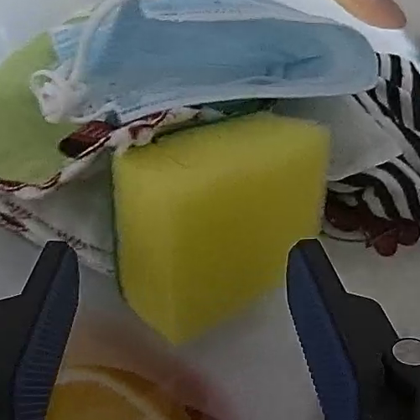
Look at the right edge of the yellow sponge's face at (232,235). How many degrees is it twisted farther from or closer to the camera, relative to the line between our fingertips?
farther from the camera by 36°
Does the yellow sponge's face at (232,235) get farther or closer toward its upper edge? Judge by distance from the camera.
closer
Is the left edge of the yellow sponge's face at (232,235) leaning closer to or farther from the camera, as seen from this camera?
closer to the camera
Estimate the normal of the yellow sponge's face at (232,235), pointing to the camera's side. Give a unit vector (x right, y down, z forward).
(0.64, 0.32, -0.70)
